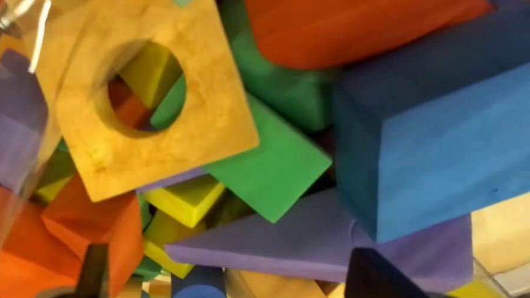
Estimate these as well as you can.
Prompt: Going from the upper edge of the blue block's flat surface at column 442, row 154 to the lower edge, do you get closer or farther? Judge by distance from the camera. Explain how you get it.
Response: Normal (right, down, forward): x=0.35, y=0.54, z=-0.77
Result: Farther.

